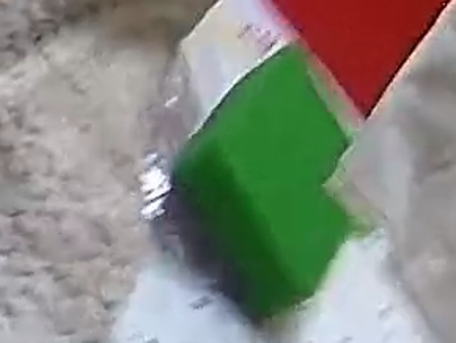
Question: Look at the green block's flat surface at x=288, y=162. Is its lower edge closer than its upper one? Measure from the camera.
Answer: yes

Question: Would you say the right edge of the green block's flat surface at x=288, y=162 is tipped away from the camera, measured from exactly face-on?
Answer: yes

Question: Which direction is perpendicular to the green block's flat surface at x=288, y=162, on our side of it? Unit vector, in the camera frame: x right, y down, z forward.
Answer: (0.72, -0.46, -0.52)

